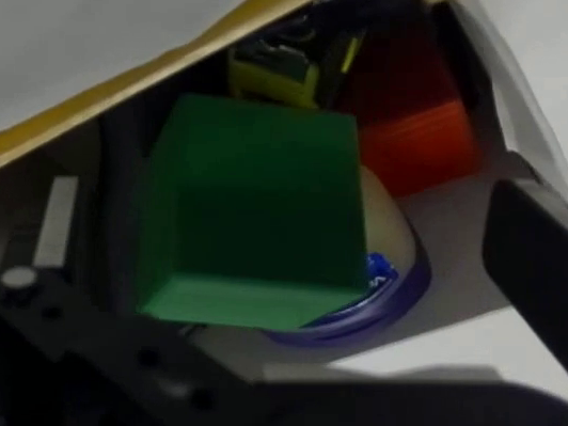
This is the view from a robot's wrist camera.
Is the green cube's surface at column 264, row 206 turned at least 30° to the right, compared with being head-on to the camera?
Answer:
No
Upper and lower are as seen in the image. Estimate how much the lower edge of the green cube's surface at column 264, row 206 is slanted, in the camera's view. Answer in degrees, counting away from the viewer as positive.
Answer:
-17
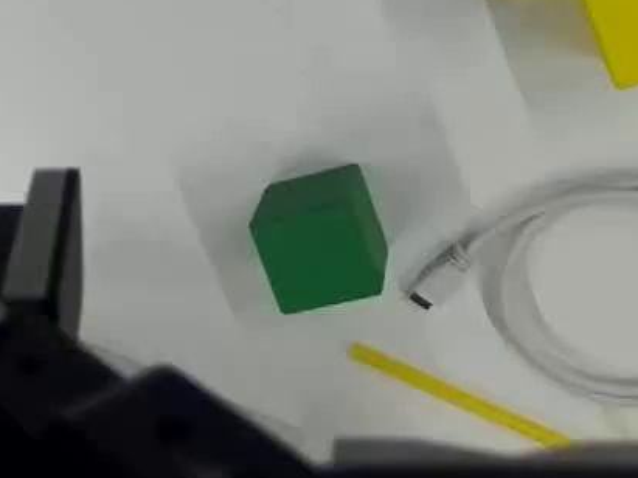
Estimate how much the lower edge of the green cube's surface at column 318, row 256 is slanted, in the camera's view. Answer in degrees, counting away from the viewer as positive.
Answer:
25
